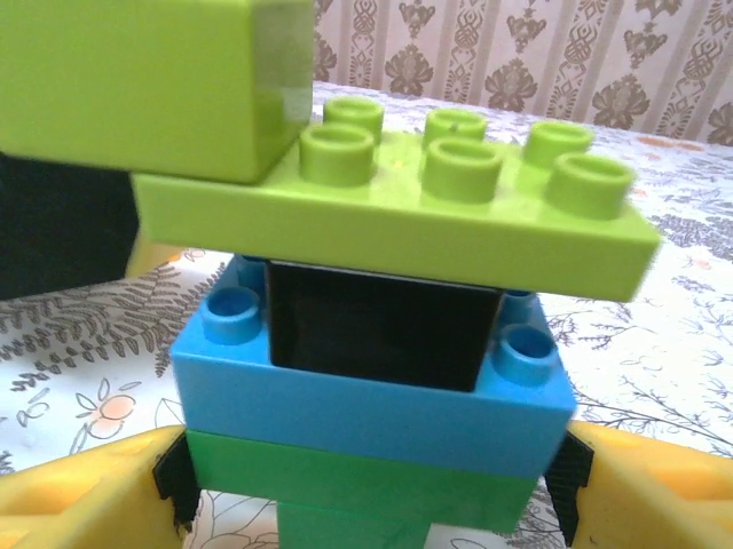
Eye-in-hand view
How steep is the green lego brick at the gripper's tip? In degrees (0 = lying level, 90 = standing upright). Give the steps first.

Ends: right (535, 512); left (179, 458)
Axis, left to right (right, down, forward): x=0.99, y=0.15, z=-0.01
Up: x=0.09, y=-0.83, z=-0.55
Result: 2 degrees

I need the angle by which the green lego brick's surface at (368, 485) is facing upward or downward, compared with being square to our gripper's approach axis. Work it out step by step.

Normal (right, down, forward): x=-0.09, y=0.53, z=-0.85
Fingers: x=0.00, y=-0.42, z=0.91
Result: 7 degrees down

